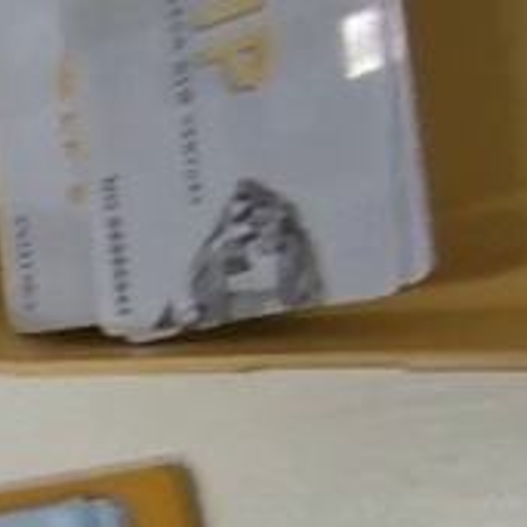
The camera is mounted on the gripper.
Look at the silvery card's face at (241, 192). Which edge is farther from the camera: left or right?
the left edge

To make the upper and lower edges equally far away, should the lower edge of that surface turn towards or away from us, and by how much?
turn it towards us by 7°

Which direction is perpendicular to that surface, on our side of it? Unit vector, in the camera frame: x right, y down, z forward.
(-0.52, 0.14, -0.84)

